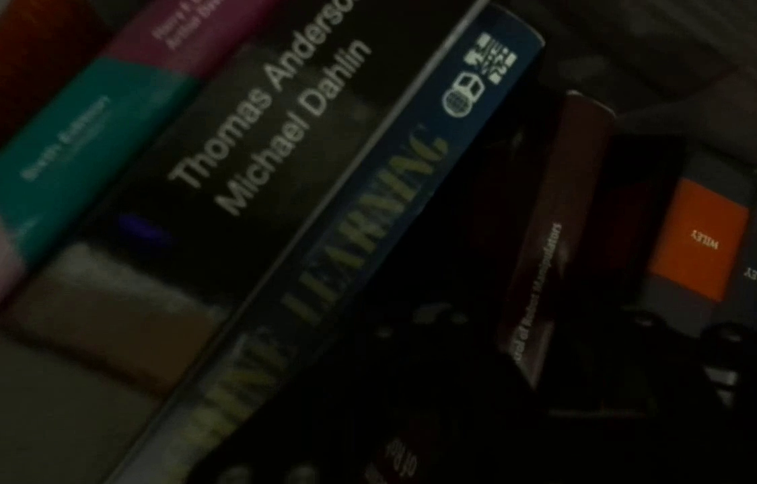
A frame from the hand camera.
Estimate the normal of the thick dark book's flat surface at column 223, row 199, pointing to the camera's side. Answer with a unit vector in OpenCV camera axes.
(0.14, -0.05, -0.99)

